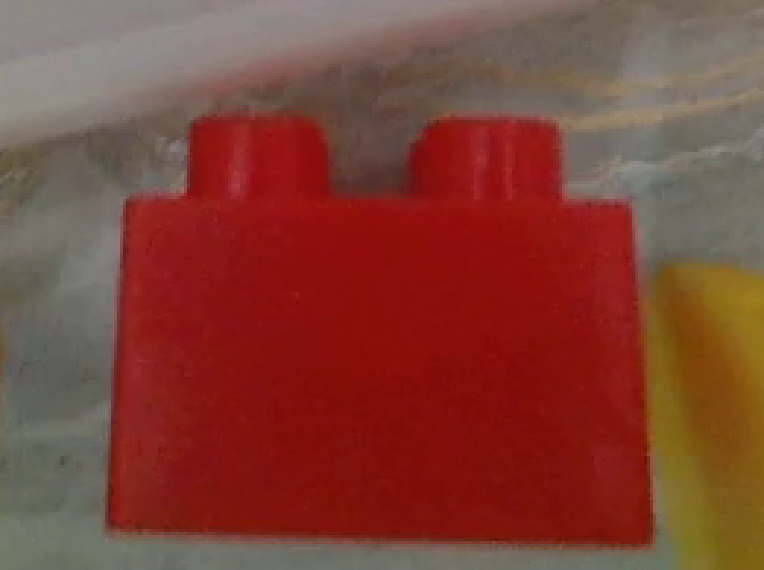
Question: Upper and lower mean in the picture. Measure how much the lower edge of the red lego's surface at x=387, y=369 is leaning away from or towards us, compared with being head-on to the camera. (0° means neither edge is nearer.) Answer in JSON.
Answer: {"direction": "away", "degrees": 6}

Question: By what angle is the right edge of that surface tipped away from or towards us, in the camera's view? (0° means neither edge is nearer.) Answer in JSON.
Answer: {"direction": "away", "degrees": 2}

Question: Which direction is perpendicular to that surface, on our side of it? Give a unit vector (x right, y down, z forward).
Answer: [0.03, 0.05, -1.00]

